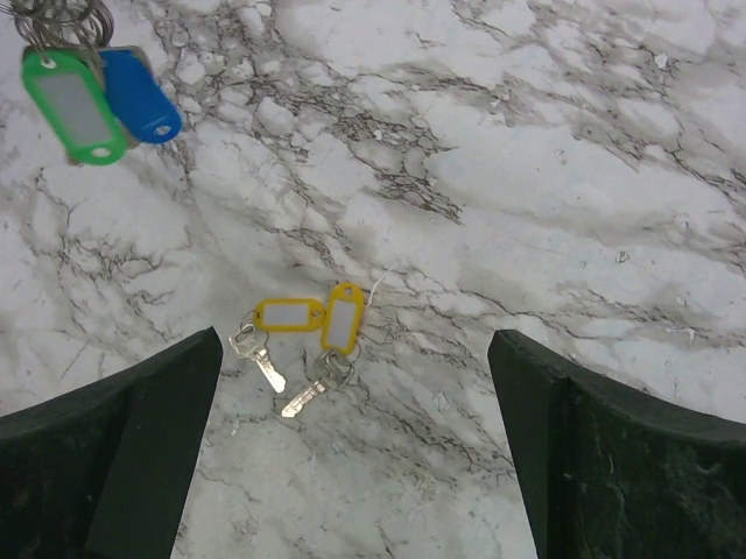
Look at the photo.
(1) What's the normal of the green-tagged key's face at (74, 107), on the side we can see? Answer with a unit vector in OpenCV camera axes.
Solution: [0.38, 0.76, -0.53]
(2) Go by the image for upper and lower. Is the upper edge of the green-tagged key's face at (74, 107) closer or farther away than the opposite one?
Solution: Closer
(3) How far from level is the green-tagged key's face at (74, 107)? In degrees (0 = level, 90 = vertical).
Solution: 77 degrees
